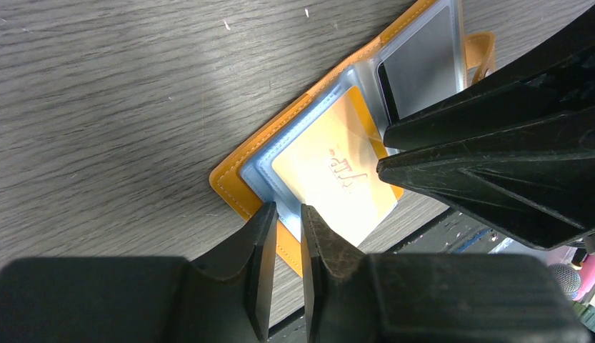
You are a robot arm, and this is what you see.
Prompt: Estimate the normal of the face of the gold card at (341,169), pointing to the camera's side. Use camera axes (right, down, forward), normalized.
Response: (0.51, 0.36, -0.78)

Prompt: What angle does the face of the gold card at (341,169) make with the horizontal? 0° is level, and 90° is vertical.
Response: 3 degrees.

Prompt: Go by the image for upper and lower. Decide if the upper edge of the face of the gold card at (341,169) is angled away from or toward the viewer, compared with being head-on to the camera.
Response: Toward.

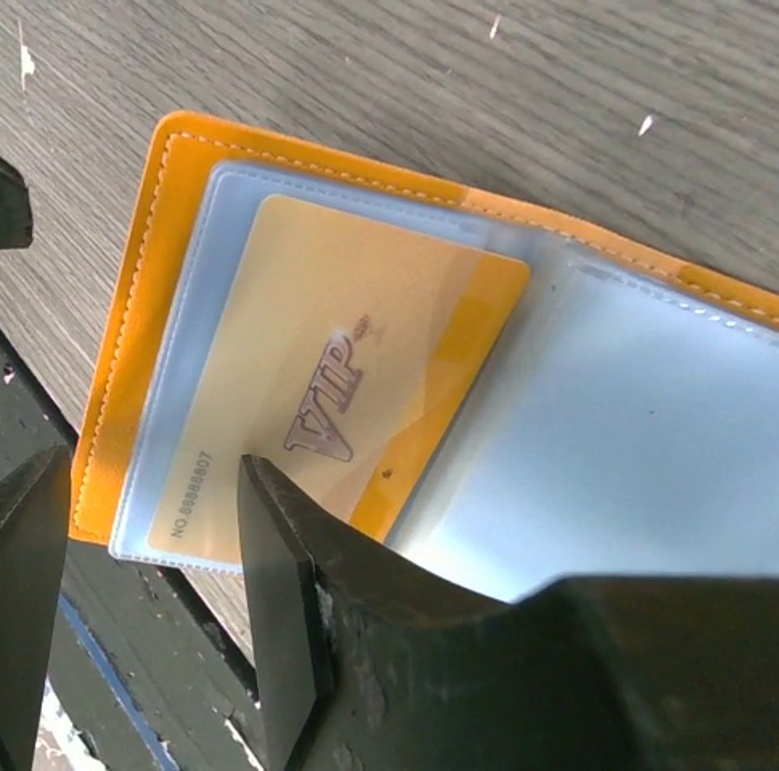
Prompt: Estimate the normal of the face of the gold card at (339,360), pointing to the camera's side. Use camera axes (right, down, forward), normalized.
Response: (0.26, 0.47, -0.84)

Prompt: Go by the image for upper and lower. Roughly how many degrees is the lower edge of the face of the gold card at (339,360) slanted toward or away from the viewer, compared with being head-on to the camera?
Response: Away by 27 degrees.

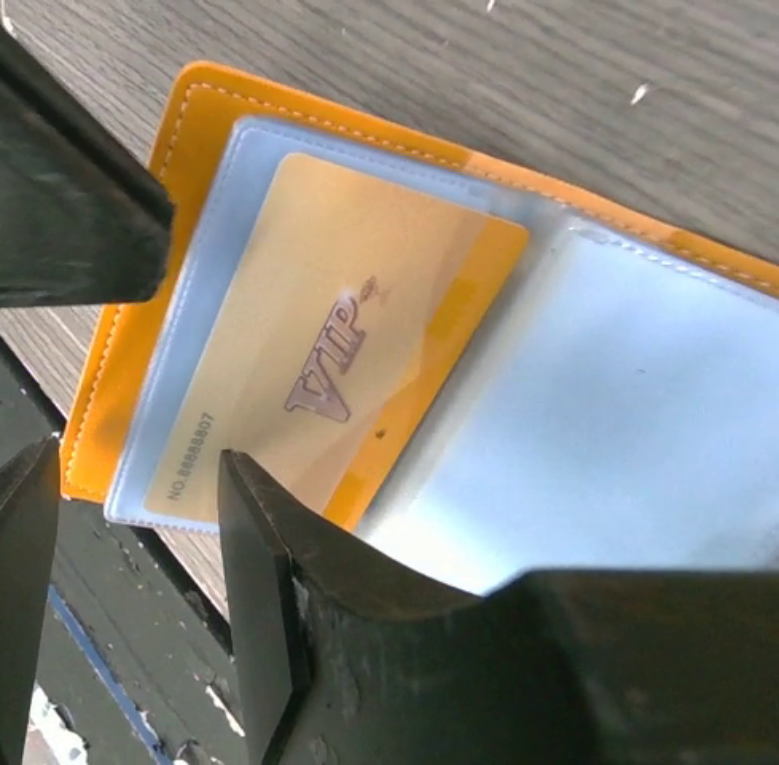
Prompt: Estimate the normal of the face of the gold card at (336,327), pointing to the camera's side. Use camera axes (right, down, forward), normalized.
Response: (0.40, 0.52, -0.75)

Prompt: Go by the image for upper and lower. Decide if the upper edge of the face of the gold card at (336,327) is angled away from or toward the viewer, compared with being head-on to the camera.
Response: Toward.

